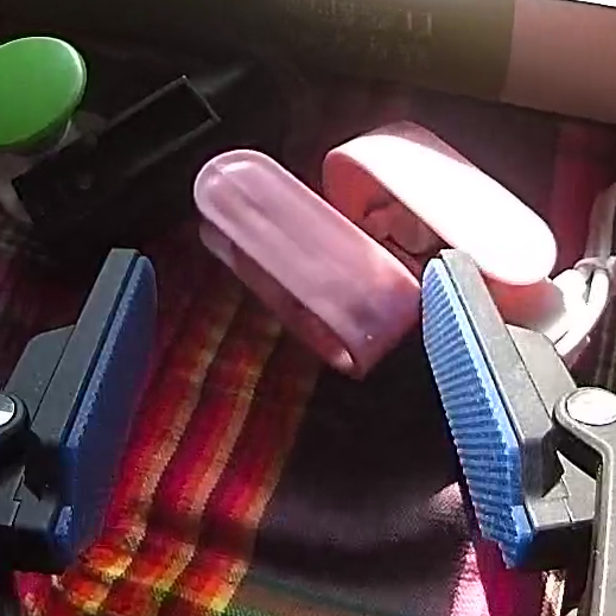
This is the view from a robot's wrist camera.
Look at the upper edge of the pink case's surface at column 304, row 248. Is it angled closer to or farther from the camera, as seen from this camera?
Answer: Farther.
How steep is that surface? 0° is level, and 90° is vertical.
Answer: 9 degrees.
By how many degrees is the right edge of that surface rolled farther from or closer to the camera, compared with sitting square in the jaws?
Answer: 7 degrees closer.
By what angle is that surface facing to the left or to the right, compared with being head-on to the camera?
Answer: 6 degrees left.
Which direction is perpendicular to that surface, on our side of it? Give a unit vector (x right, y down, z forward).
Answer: x=-0.09, y=-0.27, z=-0.96
